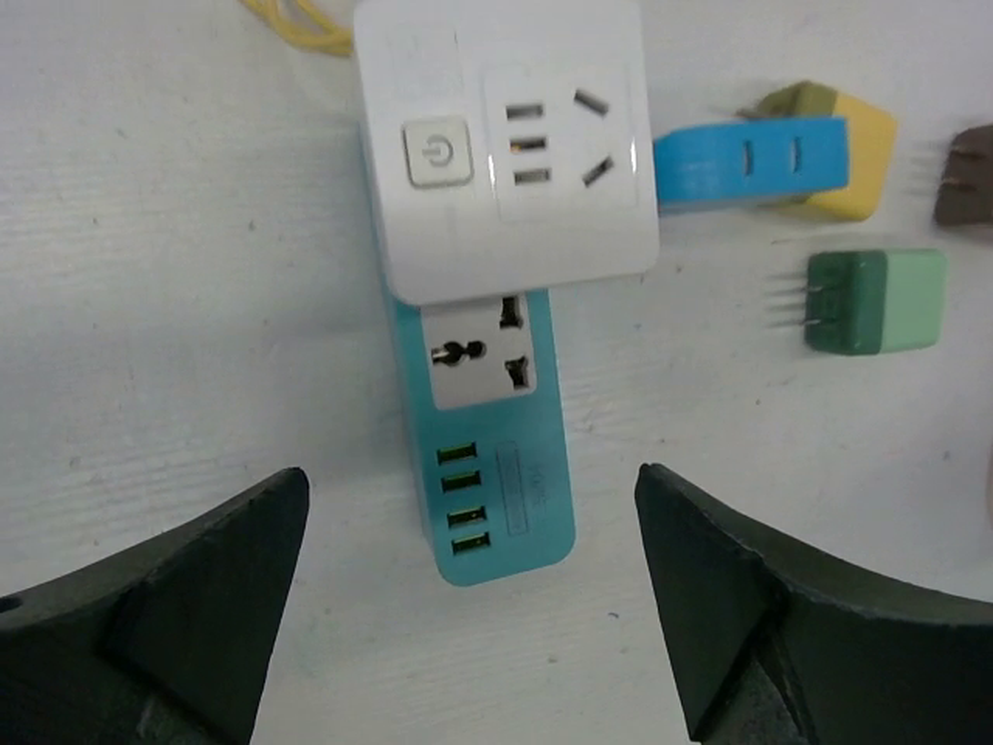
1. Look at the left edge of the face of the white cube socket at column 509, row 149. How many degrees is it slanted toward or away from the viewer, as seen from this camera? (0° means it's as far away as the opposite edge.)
14 degrees toward the viewer.
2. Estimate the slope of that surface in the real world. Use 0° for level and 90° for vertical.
2 degrees.
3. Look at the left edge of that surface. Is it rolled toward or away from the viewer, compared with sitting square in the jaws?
Toward the viewer.
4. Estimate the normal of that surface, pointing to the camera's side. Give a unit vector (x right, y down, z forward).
(0.21, 0.16, -0.96)
